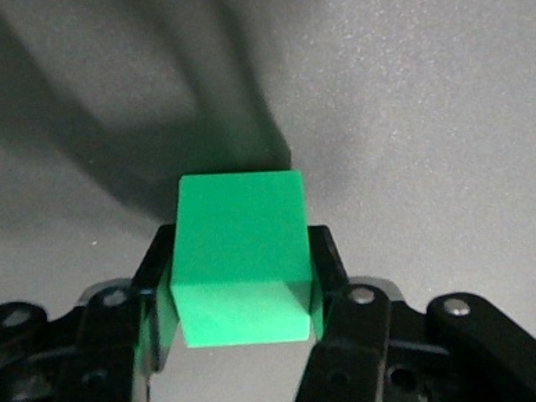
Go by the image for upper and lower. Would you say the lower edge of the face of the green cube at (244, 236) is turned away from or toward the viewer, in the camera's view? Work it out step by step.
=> Normal (right, down, forward): (0.02, -0.50, -0.86)
Result: Toward.
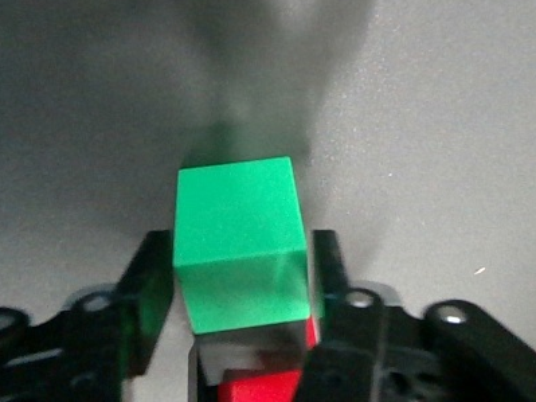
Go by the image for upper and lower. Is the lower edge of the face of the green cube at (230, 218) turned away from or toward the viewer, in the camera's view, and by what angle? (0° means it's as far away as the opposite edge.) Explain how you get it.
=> Normal (right, down, forward): (-0.05, -0.66, -0.75)
Result: Toward by 39 deg.
